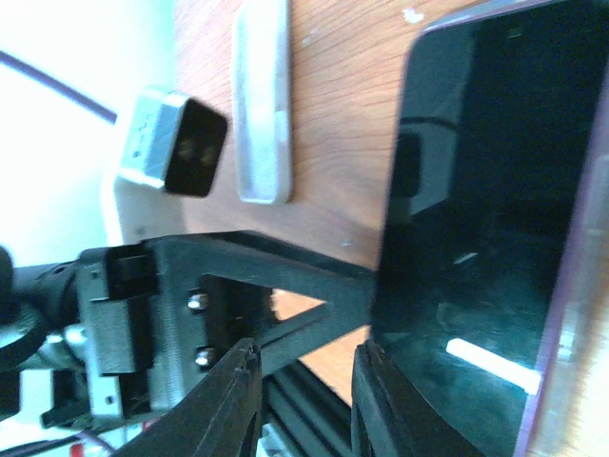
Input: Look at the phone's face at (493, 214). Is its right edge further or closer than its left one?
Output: closer
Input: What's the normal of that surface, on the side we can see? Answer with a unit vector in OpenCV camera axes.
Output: x=-0.82, y=0.05, z=-0.57
